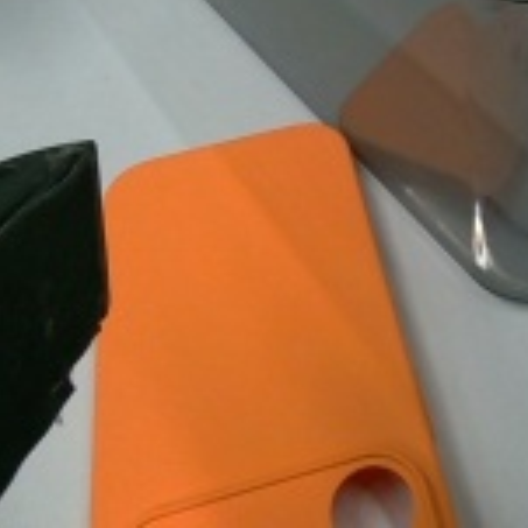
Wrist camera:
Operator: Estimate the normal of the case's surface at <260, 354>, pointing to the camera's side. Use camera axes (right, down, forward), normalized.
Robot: (-0.22, -0.57, -0.79)
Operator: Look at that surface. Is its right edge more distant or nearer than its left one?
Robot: nearer
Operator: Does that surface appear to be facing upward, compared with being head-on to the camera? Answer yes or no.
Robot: yes
